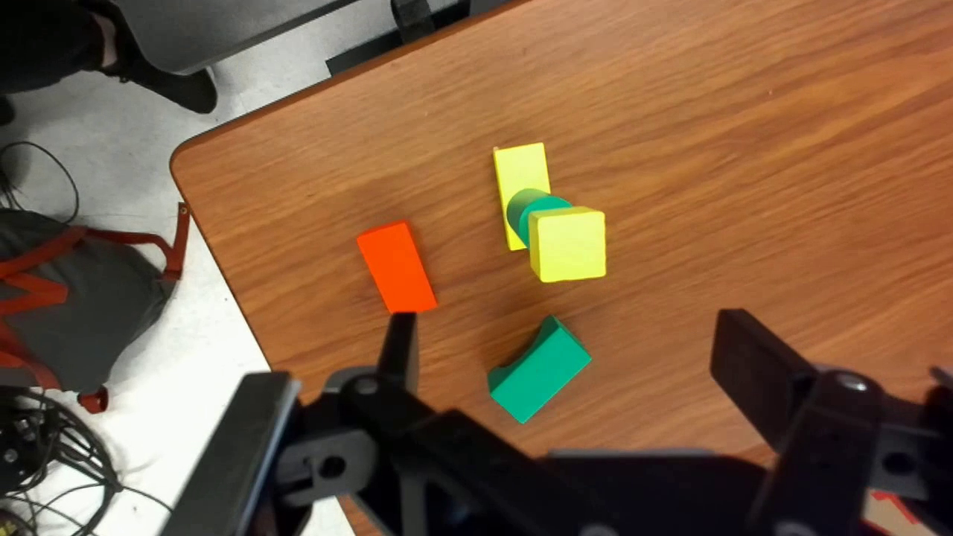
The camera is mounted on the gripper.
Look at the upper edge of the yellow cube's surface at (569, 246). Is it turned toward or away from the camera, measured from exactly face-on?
Toward.
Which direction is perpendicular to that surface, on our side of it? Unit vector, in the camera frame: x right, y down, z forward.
(-0.03, 0.32, -0.95)
